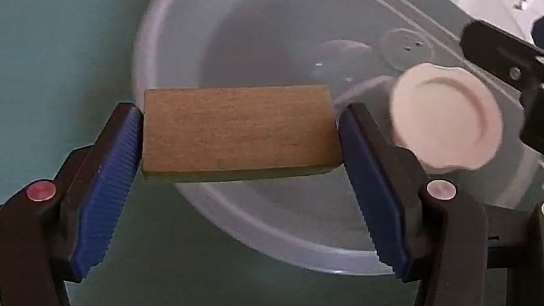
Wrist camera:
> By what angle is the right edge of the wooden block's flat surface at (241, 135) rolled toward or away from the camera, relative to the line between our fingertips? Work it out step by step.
Normal (right, down, forward): x=0.12, y=-0.28, z=-0.95
Line between the fingertips: x=1.00, y=-0.01, z=0.08
Result: Away from the camera by 3°
